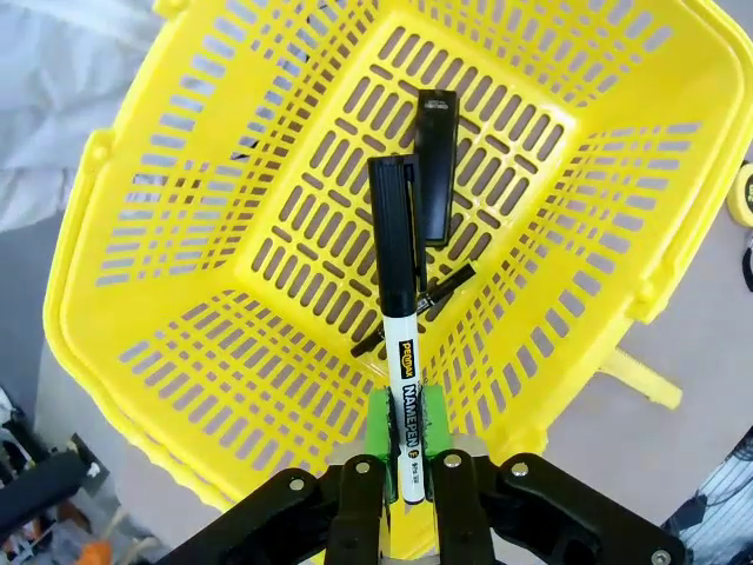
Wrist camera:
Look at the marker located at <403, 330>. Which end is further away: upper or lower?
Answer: Lower.
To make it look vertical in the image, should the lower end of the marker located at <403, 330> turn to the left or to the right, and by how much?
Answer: Turn it left by 3°.
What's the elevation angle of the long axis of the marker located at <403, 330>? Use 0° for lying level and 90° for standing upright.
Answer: 4°.
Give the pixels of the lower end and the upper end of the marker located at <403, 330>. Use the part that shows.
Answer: <410, 503> and <394, 156>
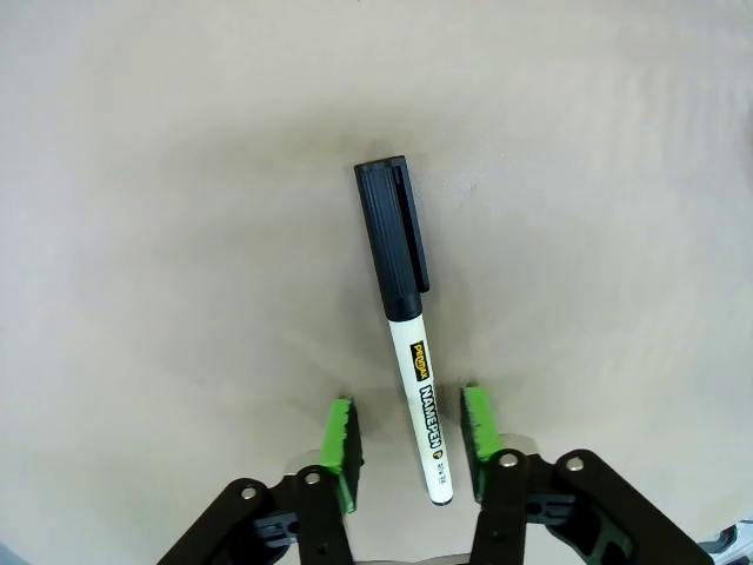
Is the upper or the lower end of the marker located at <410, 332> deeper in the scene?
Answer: Lower.
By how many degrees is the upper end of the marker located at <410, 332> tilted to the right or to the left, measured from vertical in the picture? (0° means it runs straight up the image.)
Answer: Left by 10°.
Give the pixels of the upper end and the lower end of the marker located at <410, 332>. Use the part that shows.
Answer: <379, 160> and <438, 505>
